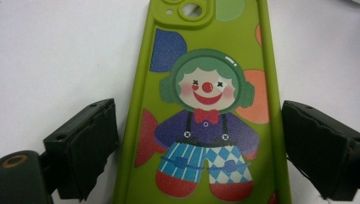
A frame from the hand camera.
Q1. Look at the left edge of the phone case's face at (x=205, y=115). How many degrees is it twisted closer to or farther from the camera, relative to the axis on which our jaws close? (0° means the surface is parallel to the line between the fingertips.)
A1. 0 degrees.

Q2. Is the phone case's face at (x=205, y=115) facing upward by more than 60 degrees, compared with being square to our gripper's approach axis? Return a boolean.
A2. False

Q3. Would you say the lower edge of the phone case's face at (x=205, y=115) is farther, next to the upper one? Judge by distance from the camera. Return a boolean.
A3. False

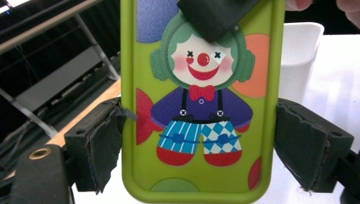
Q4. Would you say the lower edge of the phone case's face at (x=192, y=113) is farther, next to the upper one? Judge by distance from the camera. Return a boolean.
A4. True

